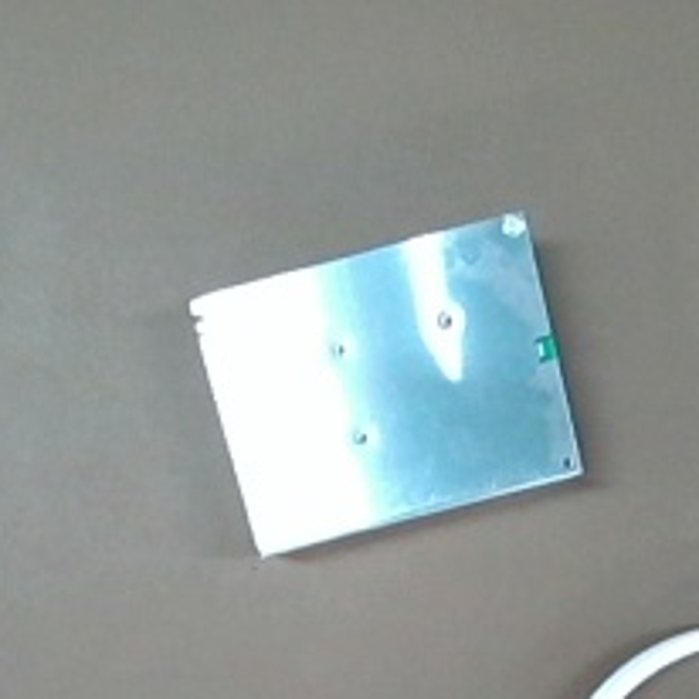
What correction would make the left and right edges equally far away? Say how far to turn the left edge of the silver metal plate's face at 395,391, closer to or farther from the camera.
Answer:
Turn it 2 deg closer to the camera.
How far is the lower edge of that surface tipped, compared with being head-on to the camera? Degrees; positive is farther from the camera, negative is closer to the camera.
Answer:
-5
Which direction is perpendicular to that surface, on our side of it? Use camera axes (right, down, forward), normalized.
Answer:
(-0.07, -0.11, -0.99)
